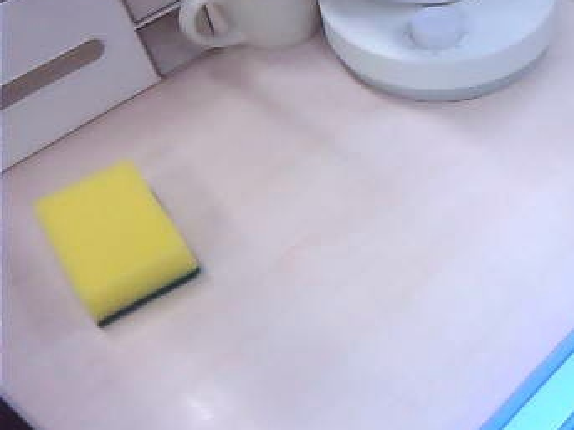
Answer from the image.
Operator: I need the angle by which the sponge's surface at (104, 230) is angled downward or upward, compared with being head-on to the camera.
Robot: up by 39°
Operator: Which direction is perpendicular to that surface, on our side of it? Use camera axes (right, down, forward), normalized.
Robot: x=-0.22, y=-0.60, z=-0.77
